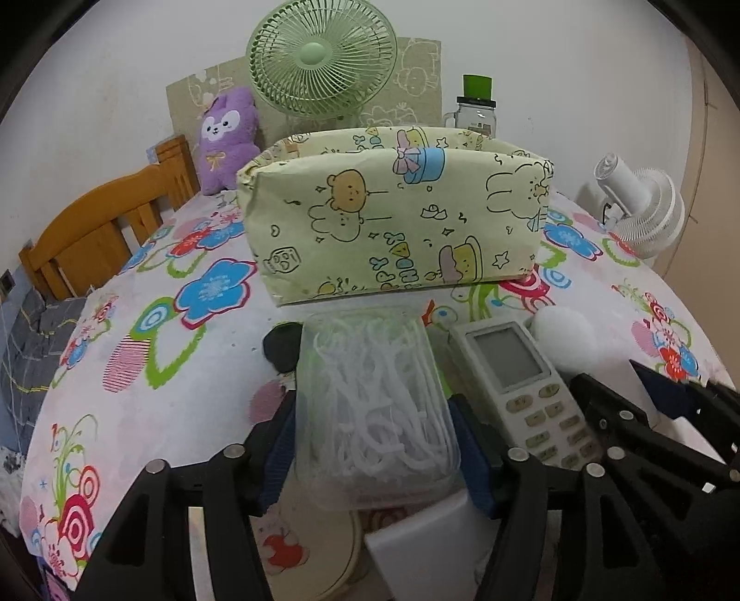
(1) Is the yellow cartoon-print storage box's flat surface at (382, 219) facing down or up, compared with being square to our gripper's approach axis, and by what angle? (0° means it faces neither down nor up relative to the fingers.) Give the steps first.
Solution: Normal (right, down, forward): (0.10, 0.67, -0.73)
Fingers: (0.00, -0.19, 0.98)
Result: 32 deg down
